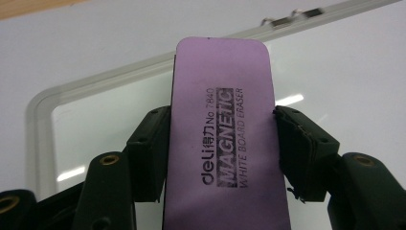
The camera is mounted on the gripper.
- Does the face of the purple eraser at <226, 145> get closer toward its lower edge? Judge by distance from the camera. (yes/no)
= yes
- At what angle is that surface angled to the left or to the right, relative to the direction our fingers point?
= right by 2 deg
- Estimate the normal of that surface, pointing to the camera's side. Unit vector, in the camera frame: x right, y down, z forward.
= x=0.03, y=-0.38, z=-0.92
